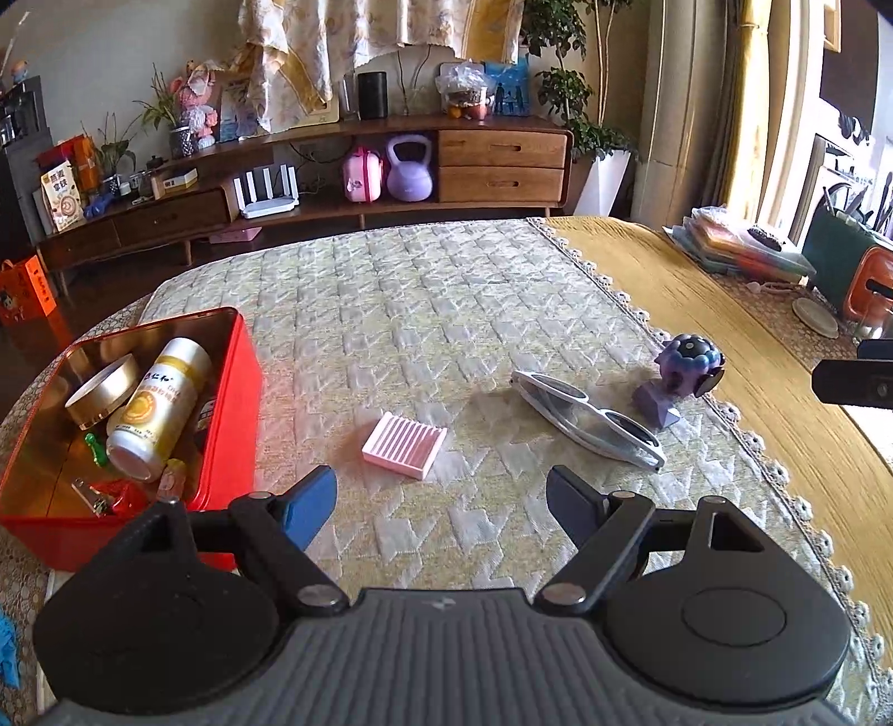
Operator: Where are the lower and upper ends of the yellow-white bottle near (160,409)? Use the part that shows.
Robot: (126,476) and (199,344)
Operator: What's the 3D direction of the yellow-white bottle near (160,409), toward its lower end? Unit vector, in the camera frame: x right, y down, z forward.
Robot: [-0.01, 0.66, -0.75]
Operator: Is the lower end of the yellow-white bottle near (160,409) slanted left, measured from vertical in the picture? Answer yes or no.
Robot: yes
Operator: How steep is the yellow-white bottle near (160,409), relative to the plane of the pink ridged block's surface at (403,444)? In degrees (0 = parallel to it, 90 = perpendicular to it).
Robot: 4°
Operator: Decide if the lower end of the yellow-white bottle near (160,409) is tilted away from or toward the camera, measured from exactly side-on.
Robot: toward
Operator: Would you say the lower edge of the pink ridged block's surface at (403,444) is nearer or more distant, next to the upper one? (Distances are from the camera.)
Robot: nearer
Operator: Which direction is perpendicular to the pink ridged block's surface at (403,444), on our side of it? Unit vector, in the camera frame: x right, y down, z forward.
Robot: [0.11, -0.79, -0.60]
